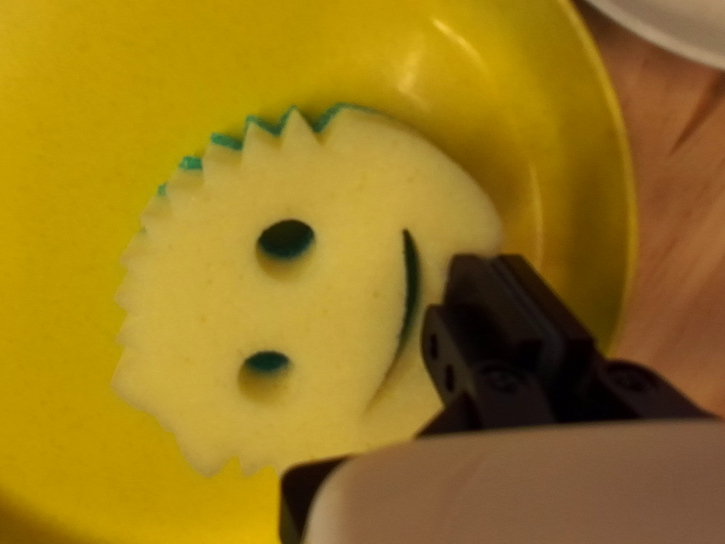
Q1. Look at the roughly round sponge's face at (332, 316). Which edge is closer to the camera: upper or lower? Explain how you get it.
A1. Normal (right, down, forward): (0.19, 0.26, -0.95)
Result: upper

